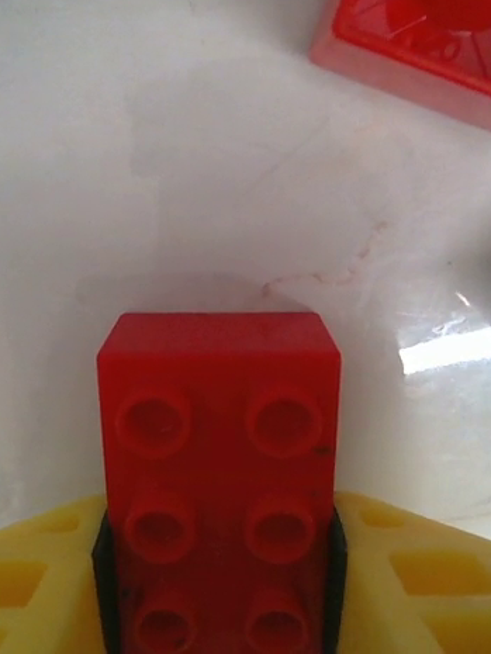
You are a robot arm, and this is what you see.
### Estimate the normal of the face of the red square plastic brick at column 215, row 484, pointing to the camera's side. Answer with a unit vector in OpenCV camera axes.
(0.06, 0.29, -0.96)

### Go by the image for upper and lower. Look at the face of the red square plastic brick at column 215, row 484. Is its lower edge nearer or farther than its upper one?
farther

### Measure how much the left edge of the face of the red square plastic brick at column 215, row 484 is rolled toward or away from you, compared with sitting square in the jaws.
toward me by 1 degree

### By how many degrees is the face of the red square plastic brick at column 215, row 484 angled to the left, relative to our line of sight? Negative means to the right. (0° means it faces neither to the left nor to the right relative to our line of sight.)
-1

